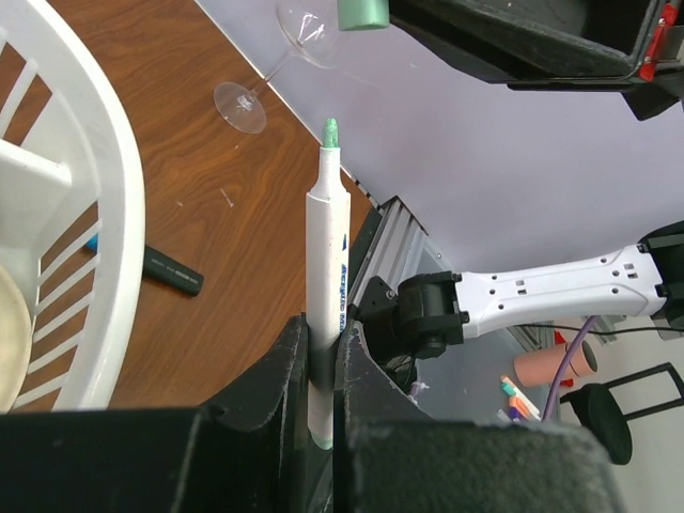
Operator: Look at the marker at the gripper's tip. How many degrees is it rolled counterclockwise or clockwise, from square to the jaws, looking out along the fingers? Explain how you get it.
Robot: Ends: upper (331, 119); lower (320, 449)
Axis, lower to upper (right, down, forward): x=0.04, y=-0.95, z=-0.32
Fingers: x=0.00, y=-0.74, z=0.67
Result: CW by 2 degrees
